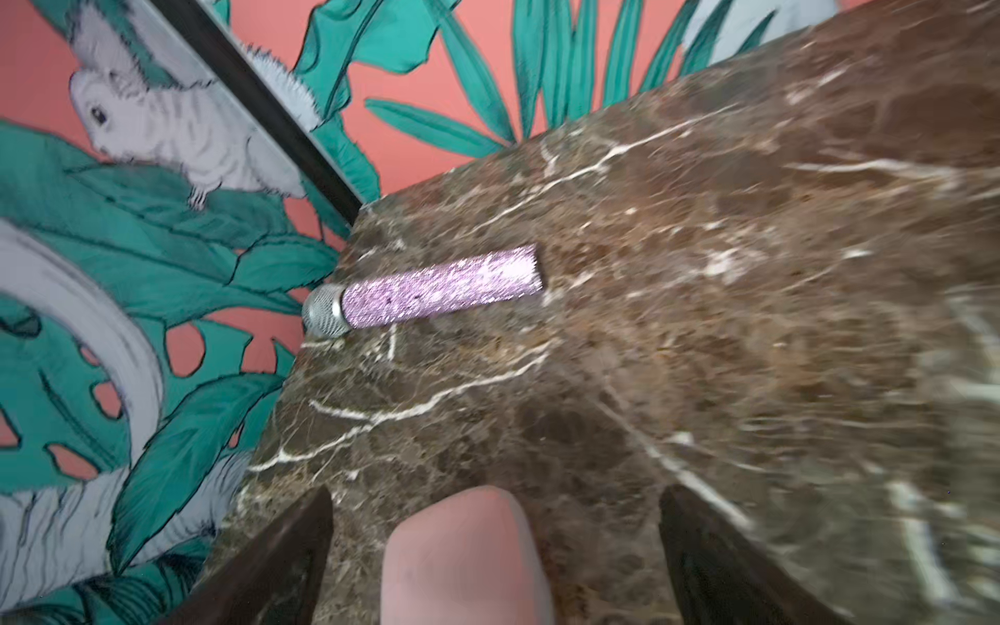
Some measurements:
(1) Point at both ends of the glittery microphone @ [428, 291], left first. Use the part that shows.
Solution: [303, 320] and [540, 266]
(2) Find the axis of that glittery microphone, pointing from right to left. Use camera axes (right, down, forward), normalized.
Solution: [-0.93, 0.16, 0.33]
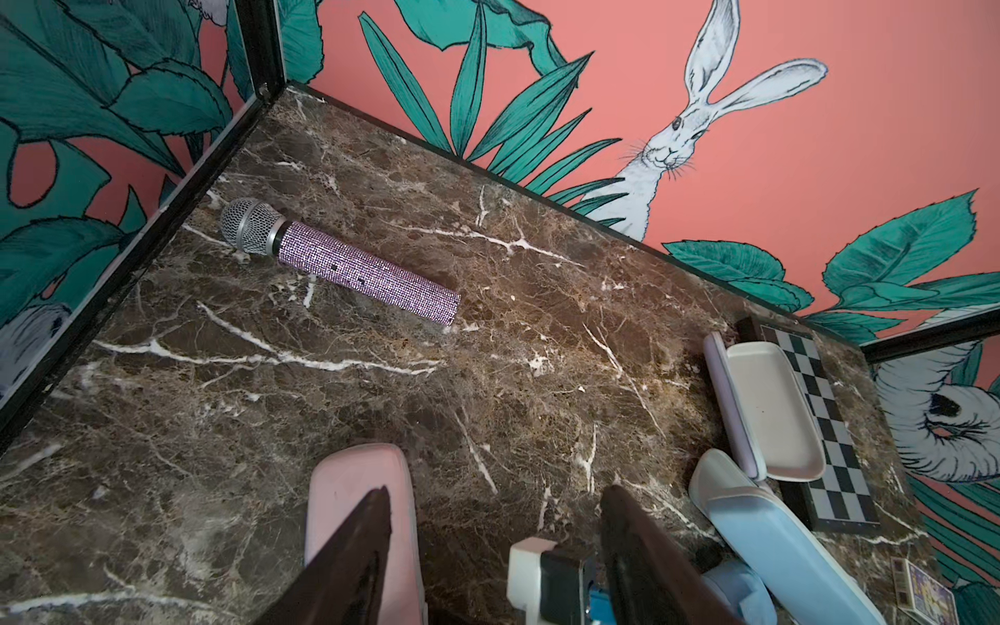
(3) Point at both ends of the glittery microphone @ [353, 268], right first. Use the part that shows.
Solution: [456, 311] and [222, 213]
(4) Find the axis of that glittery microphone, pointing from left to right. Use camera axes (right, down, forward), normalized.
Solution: [0.89, 0.36, 0.29]
